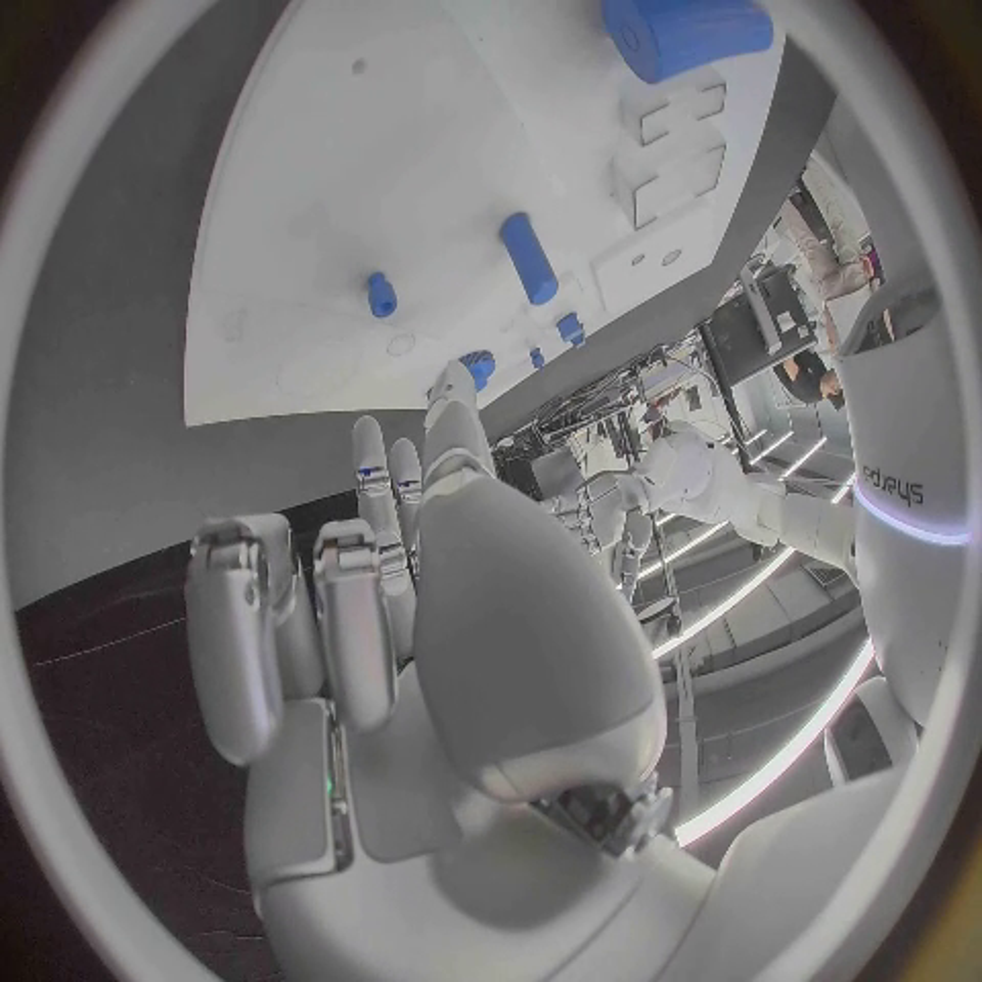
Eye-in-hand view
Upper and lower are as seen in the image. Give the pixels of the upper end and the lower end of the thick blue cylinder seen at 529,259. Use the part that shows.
509,217 and 547,301
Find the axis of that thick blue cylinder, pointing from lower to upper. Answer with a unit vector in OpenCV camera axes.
(-0.36, -0.93, 0.00)
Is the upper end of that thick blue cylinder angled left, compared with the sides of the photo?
Yes.
